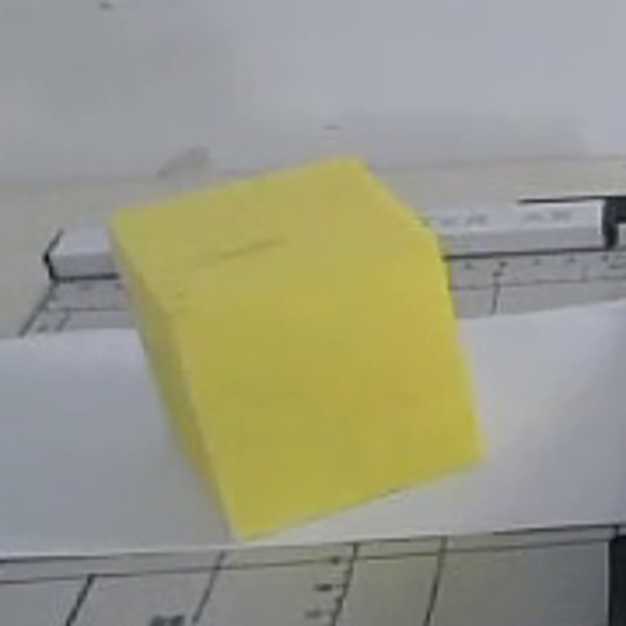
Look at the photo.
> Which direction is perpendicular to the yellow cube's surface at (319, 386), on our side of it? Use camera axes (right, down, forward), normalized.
[0.27, 0.36, -0.89]
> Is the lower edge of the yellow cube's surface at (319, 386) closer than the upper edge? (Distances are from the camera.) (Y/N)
N
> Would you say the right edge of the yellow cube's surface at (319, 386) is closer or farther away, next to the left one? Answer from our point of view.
farther away
